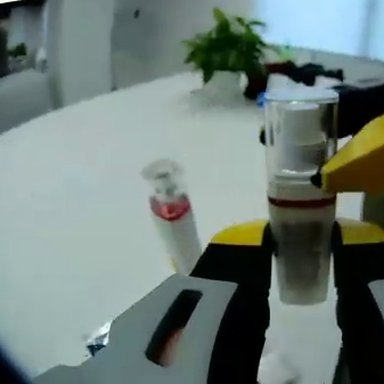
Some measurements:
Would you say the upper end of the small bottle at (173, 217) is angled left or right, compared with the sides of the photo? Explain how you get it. Ends: upper (161, 159); lower (191, 273)
Result: Left
